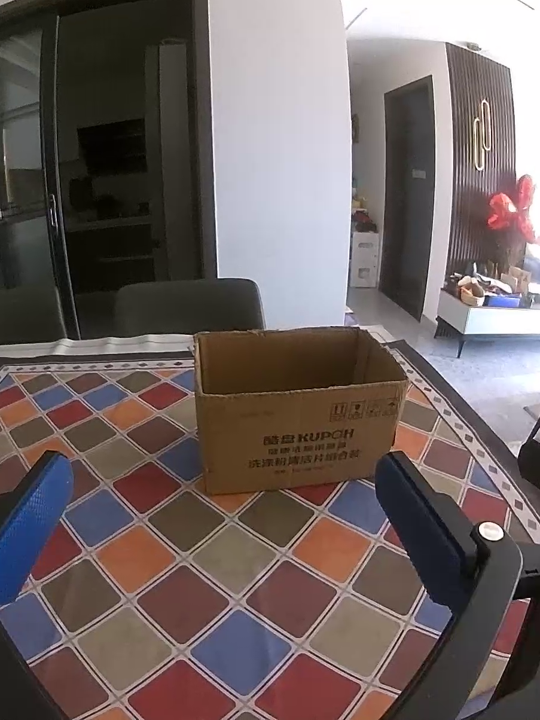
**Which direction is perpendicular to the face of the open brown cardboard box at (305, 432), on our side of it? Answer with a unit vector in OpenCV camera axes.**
(0.16, 0.49, -0.85)

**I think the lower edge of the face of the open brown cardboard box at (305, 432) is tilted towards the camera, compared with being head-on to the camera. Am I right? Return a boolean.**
false

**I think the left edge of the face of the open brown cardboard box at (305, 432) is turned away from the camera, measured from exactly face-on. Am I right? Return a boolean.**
false

